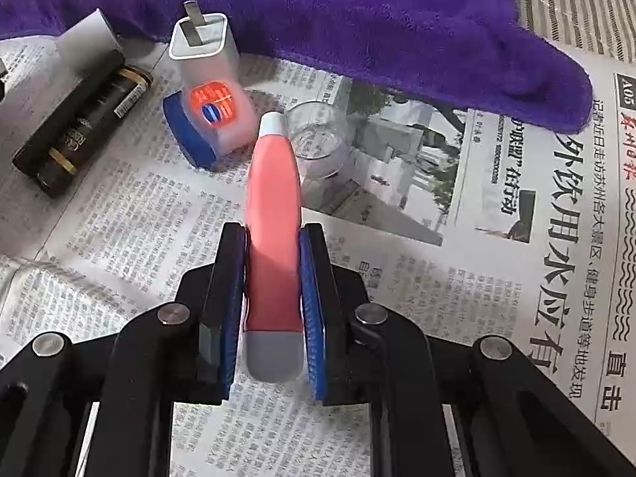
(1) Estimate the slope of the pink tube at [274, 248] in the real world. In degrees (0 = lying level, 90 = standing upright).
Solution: 6°
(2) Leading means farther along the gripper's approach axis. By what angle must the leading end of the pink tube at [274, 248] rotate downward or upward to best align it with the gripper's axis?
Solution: turn it 37° down
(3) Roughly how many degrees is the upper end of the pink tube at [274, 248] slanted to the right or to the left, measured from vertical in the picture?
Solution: 0°
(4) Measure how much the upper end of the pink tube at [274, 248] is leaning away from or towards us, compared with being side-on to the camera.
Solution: 24° away
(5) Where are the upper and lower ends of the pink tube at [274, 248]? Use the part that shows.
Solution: [274, 112] and [273, 382]
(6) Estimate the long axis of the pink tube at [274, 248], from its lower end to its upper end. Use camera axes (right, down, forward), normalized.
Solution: x=-0.05, y=-0.92, z=0.39
